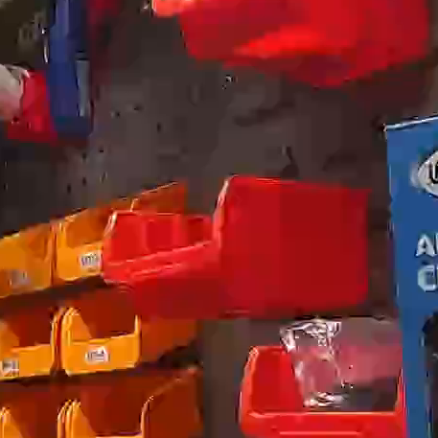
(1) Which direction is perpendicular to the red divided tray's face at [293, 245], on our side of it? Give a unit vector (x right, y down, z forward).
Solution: x=0.75, y=-0.06, z=-0.66
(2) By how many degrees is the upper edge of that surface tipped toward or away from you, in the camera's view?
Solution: Away from me by 4 deg
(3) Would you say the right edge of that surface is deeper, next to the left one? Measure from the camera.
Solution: Yes
